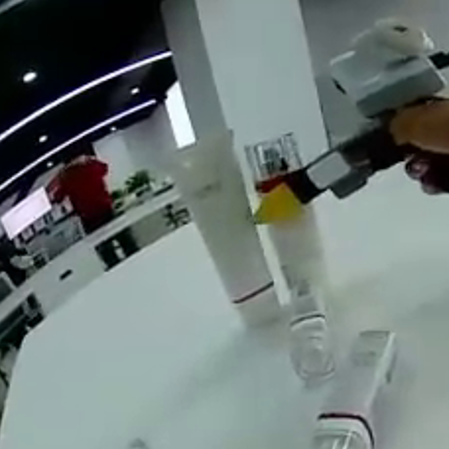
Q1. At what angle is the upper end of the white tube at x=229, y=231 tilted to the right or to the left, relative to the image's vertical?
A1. 21° to the left

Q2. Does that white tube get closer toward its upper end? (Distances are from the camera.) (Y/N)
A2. Y

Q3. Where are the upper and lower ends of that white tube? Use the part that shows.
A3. x=196, y=140 and x=266, y=323

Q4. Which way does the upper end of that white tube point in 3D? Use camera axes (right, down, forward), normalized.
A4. x=-0.38, y=-0.91, z=-0.15

